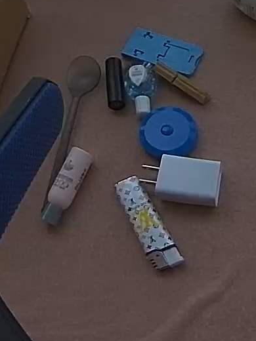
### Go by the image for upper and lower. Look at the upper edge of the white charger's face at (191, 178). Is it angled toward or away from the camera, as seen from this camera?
Away.

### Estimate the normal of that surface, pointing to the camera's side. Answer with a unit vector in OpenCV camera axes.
x=-0.21, y=-0.33, z=-0.92

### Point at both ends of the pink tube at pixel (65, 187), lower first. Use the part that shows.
(46, 223) and (84, 150)

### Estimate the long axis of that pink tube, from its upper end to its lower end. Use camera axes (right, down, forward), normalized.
x=-0.44, y=0.89, z=-0.16

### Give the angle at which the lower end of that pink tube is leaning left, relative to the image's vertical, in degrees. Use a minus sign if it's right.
28

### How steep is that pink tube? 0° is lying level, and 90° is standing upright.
5 deg.

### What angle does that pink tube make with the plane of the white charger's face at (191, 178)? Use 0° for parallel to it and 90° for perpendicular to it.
3 deg.

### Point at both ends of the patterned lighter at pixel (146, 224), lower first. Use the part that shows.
(170, 268) and (124, 178)

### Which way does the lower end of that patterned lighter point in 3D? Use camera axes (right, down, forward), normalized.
x=0.35, y=0.83, z=-0.43

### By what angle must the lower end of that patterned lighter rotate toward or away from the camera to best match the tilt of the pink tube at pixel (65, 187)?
Turn it away from the camera by 15 deg.

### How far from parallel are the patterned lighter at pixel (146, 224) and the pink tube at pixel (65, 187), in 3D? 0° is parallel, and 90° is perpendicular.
50 deg.

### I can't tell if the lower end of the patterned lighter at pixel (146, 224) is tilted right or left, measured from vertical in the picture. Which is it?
Right.

